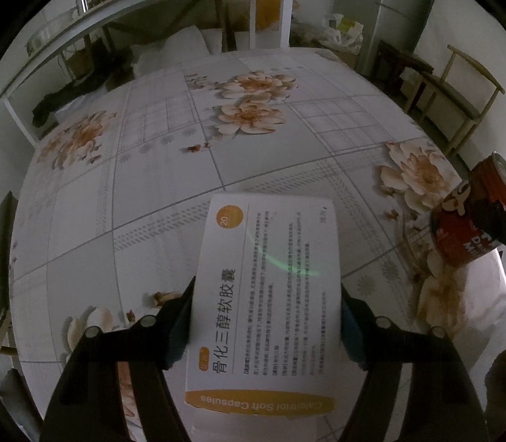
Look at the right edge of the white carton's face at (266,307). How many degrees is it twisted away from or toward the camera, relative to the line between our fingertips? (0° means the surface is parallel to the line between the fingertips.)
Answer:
1 deg toward
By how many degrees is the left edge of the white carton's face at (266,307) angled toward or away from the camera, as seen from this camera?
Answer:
0 deg
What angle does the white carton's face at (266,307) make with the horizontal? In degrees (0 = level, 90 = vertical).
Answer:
2 deg
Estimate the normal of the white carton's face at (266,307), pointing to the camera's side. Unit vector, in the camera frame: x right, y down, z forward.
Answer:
[-0.05, -0.49, -0.87]
